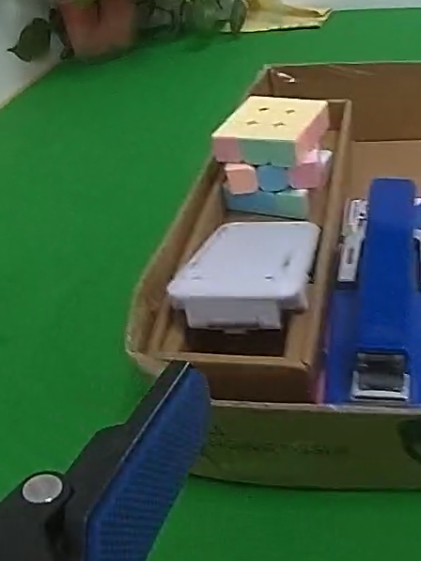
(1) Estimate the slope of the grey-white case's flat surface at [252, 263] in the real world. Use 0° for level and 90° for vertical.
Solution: 13 deg
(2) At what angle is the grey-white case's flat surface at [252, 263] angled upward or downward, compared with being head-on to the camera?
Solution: upward by 64 deg
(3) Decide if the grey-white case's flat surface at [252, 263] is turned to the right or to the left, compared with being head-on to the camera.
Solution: to the left
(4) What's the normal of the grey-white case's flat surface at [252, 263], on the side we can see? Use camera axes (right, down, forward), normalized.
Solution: (-0.12, -0.88, -0.46)
